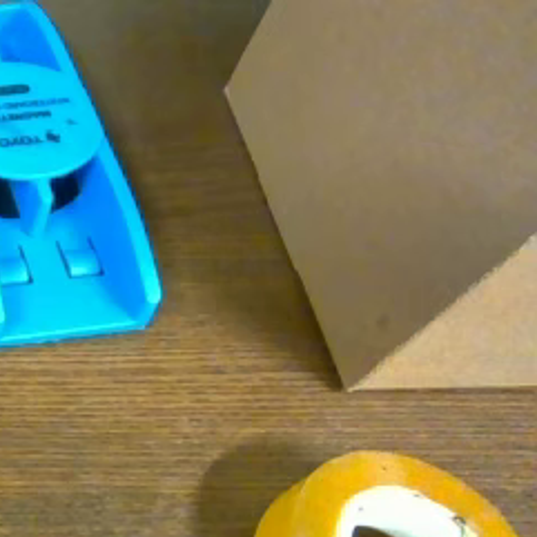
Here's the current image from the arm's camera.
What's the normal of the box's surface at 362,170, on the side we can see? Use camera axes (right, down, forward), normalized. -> (-0.86, 0.03, -0.52)
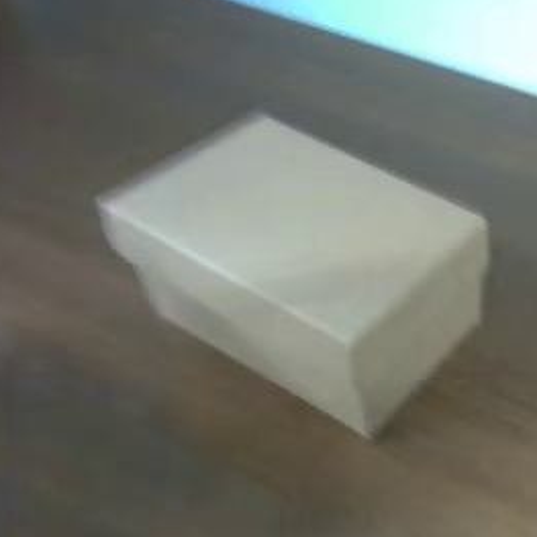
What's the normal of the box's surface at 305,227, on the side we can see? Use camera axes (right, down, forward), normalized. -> (-0.16, -0.73, -0.66)
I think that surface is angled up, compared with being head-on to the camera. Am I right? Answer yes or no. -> Yes
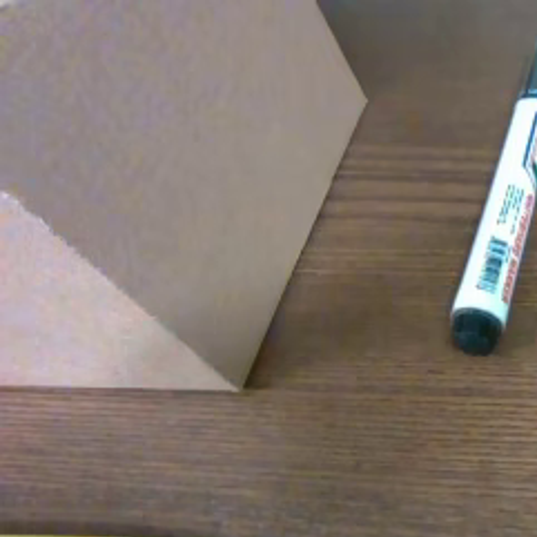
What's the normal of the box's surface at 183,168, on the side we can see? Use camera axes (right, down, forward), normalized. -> (0.82, -0.02, -0.57)
